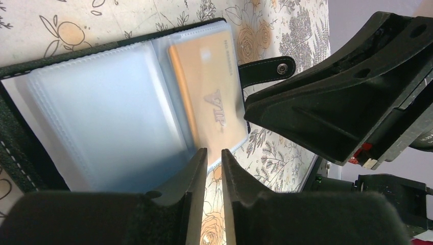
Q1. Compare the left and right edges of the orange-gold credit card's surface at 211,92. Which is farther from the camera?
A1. Right.

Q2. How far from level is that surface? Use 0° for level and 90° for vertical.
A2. 6°.

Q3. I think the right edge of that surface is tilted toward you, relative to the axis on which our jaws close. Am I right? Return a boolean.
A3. False

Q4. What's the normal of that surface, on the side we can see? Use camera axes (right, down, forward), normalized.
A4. x=0.75, y=0.13, z=-0.65

